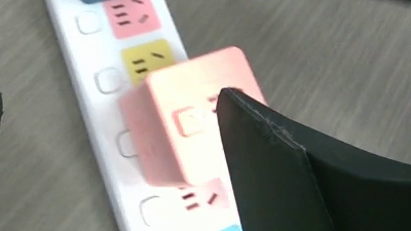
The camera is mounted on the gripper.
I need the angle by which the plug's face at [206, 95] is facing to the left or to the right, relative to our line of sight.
Right by 25°
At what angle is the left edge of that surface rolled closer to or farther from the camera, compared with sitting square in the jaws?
Closer by 12°
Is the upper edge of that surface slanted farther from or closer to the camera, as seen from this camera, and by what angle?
Farther by 15°
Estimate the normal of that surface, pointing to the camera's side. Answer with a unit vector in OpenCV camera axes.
x=0.40, y=-0.19, z=-0.90
